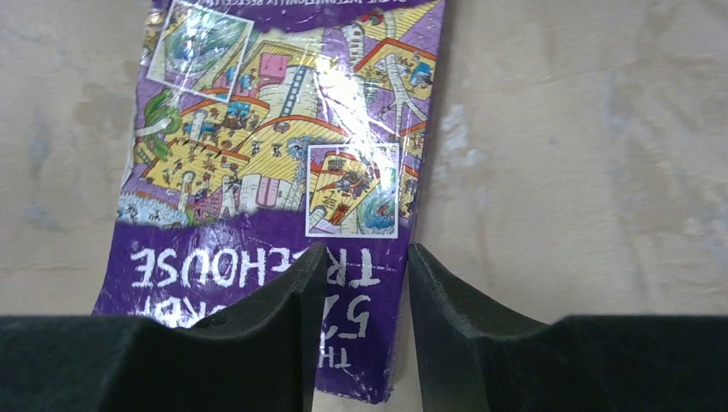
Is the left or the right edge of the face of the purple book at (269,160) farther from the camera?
Left.
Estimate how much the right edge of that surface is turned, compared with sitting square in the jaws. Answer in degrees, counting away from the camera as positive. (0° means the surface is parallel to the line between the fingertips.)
-9
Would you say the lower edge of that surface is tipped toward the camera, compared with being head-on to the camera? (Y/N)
Y
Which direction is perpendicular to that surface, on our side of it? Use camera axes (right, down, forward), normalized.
(-0.17, -0.12, -0.98)
